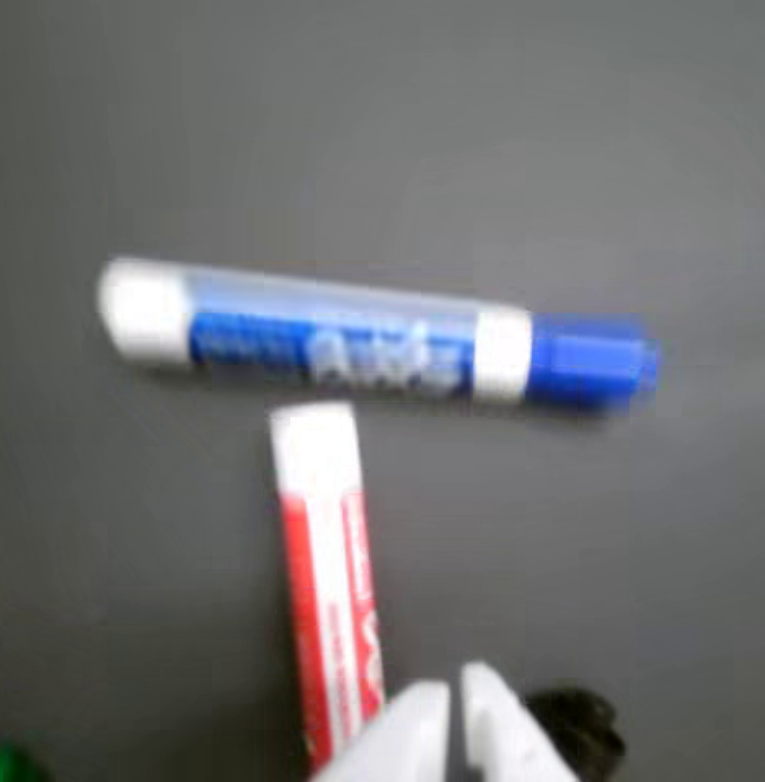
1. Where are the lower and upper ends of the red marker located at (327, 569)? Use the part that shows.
(350, 762) and (307, 404)
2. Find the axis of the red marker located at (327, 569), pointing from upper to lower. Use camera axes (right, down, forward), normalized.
[0.13, 0.99, -0.10]
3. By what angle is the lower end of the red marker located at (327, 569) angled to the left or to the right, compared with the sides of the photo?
right by 7 degrees
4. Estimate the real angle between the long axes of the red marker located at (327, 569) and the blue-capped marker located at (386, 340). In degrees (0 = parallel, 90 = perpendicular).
75 degrees
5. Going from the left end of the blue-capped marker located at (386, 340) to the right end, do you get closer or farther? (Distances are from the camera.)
closer
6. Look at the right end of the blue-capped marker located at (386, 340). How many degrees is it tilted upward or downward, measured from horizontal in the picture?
down by 7 degrees
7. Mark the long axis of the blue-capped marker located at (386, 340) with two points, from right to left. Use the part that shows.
(656, 372) and (97, 304)
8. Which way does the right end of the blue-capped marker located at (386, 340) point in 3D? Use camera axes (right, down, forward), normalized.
[0.98, 0.13, -0.12]
